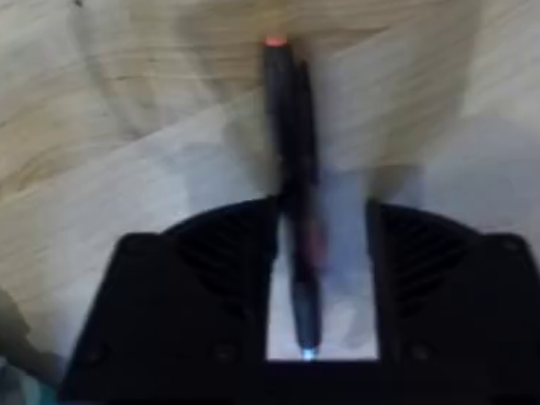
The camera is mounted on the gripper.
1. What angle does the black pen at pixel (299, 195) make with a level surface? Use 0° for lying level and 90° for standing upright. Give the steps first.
Ends: upper (285, 35); lower (314, 359)
Axis, lower to upper (right, down, forward): [-0.10, -0.89, -0.45]
Up: [-0.09, 0.46, -0.88]
Result: 0°
